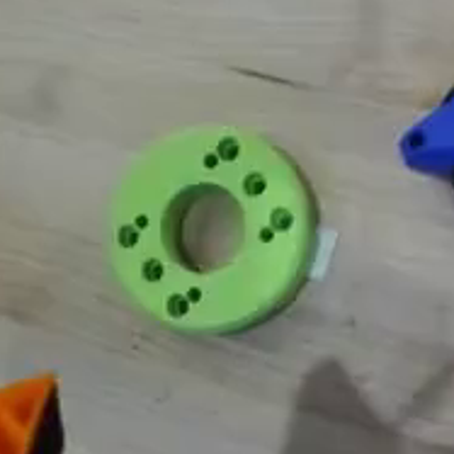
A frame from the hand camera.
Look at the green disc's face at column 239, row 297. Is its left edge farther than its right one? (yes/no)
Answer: yes
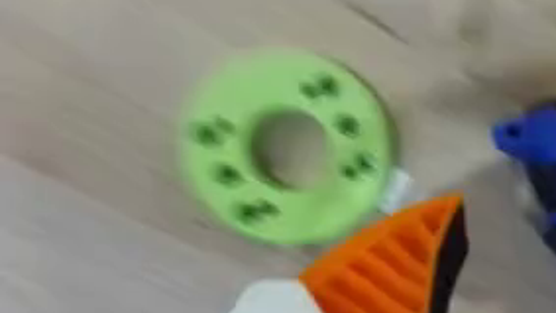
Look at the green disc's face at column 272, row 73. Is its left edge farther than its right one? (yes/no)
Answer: yes
